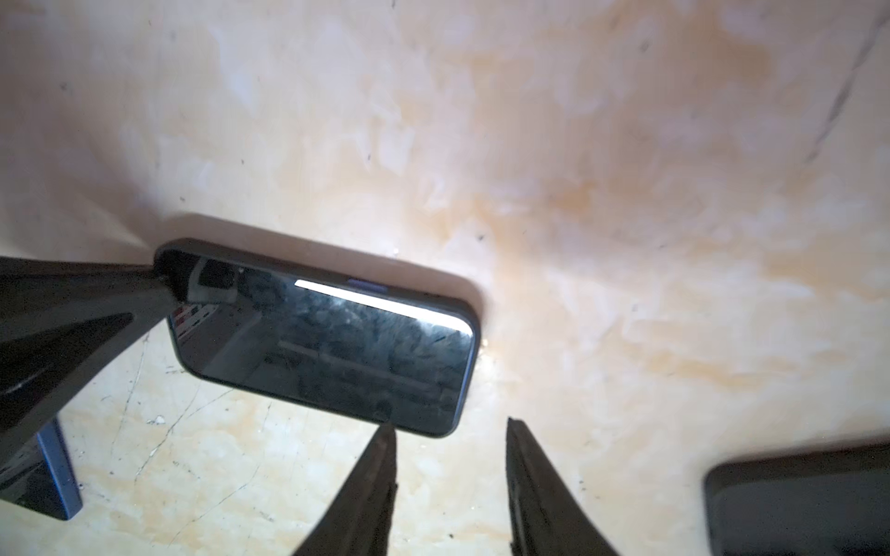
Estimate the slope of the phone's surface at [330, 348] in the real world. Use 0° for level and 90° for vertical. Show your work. Normal (right, down, forward): (-0.14, 0.38, -0.91)
Up: (-0.13, 0.38, -0.91)
Result: 1 degree
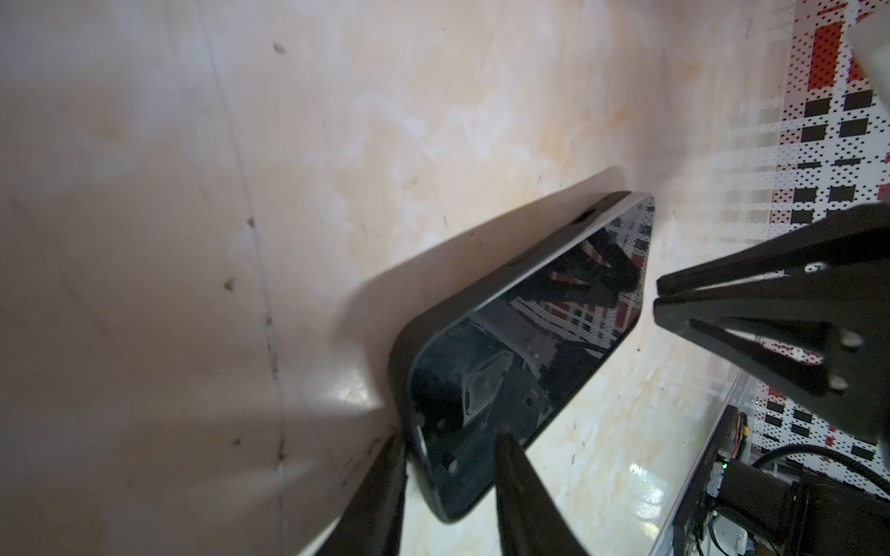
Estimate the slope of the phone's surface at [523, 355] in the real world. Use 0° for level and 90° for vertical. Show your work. Normal (right, down, forward): (0.57, 0.16, -0.81)
Up: (0.59, 0.17, -0.79)
Result: 2 degrees
